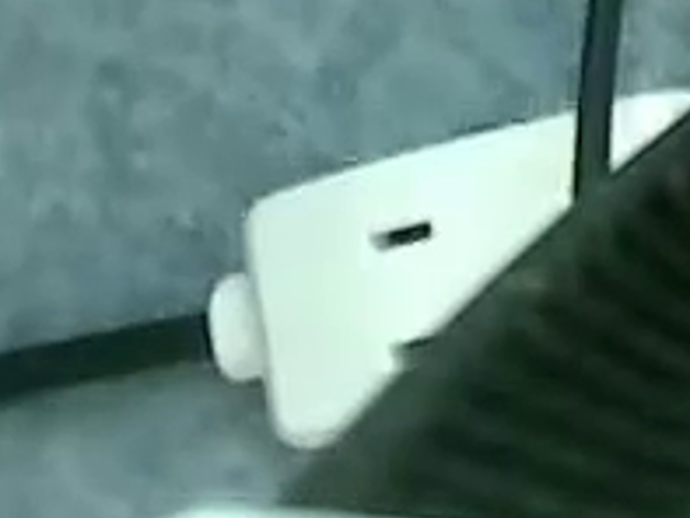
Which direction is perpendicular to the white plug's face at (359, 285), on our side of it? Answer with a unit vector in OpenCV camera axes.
[-0.24, 0.07, -0.97]
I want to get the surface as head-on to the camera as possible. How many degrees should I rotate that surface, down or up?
Turn it up by 5 degrees.
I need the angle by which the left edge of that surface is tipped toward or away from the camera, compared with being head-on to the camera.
Away by 14 degrees.
